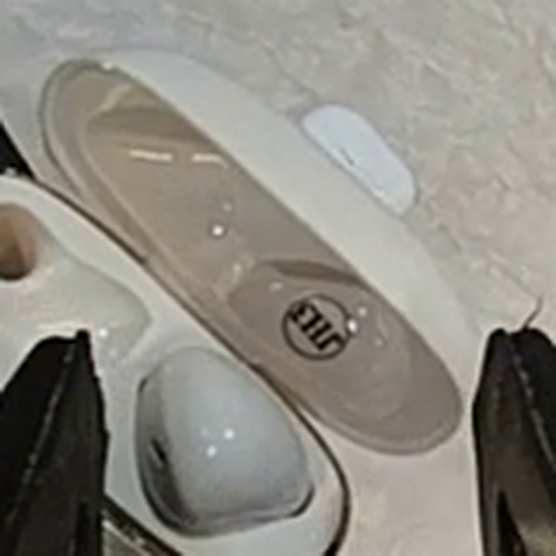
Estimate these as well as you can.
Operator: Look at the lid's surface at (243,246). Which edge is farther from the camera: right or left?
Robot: The left edge
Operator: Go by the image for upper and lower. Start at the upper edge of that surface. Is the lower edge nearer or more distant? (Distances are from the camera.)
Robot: More distant
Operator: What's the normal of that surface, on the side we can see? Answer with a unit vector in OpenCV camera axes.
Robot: [-0.51, 0.55, -0.66]
